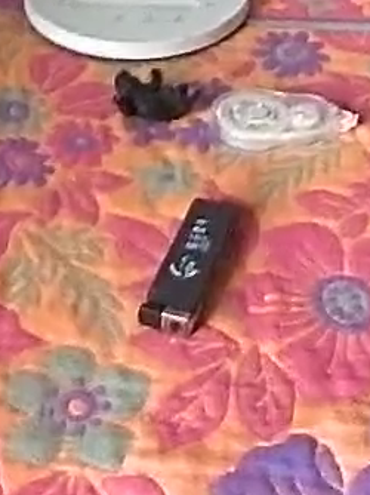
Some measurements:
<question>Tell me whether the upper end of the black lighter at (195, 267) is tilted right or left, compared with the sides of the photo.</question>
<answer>right</answer>
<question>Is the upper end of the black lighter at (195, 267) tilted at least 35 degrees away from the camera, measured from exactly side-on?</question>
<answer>yep</answer>
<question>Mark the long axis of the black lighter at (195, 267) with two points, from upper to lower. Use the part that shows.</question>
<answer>(227, 199) and (162, 335)</answer>
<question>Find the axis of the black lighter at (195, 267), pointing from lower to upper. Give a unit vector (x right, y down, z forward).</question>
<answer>x=0.31, y=-0.65, z=0.70</answer>
